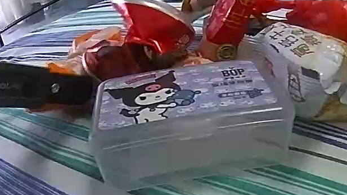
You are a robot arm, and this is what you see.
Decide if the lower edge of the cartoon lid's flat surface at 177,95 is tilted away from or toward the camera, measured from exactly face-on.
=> toward the camera
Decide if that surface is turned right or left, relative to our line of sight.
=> left
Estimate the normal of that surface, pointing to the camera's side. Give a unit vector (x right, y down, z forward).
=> (-0.13, -0.85, -0.52)
